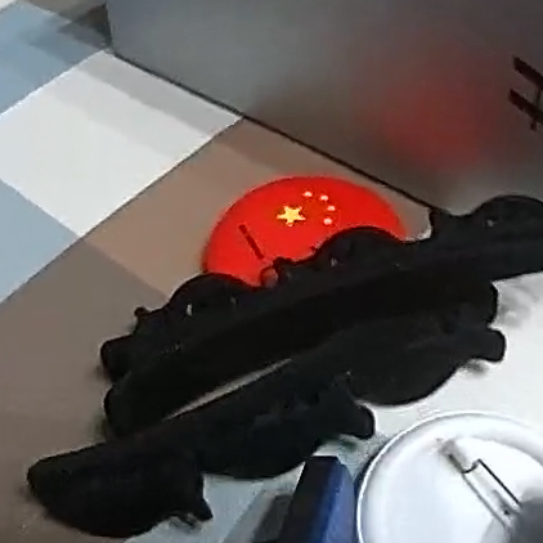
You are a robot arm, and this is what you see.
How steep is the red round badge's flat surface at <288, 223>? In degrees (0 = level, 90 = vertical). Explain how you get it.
Normal (right, down, forward): x=-0.07, y=-0.65, z=-0.76
Up: x=-0.09, y=-0.68, z=-0.72
Result: 3°
